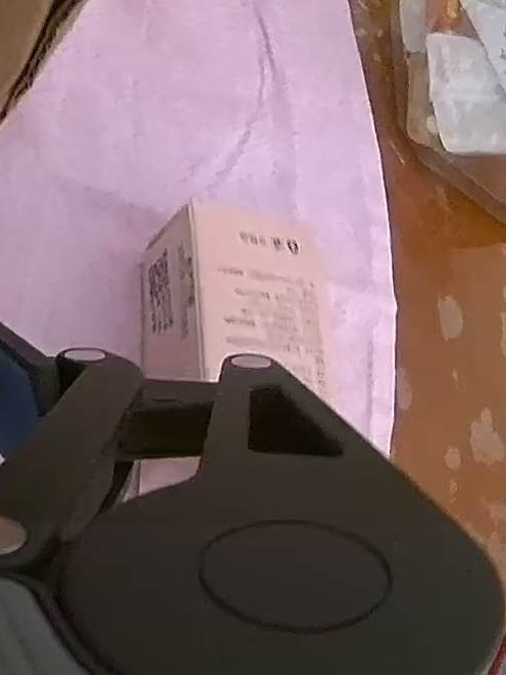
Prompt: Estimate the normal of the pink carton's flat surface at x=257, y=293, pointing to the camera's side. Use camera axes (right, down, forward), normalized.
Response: (0.55, -0.40, -0.73)

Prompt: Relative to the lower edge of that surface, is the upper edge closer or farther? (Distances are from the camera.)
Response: Farther.

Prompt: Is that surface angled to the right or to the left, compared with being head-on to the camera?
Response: To the right.

